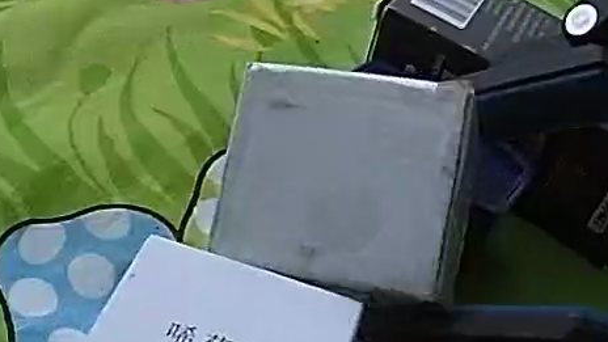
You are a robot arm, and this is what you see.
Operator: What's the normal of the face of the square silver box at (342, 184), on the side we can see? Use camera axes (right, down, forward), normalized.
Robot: x=-0.21, y=-0.27, z=-0.94
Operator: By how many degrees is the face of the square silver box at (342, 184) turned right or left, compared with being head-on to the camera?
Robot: 10 degrees left
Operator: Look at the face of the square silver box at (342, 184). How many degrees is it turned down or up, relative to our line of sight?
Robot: 15 degrees up
